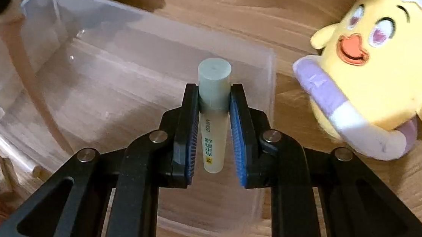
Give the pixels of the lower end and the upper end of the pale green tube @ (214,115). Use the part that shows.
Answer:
(213,173) and (214,57)
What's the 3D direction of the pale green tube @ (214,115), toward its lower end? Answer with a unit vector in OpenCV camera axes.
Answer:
x=0.00, y=0.66, z=0.75
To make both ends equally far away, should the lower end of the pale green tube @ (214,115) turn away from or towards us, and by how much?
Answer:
turn it towards us by 52 degrees
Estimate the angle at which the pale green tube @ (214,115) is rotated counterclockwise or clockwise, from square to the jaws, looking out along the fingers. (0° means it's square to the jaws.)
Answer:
0 degrees
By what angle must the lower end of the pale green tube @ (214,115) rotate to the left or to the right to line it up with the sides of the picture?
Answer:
turn it right by 1 degree
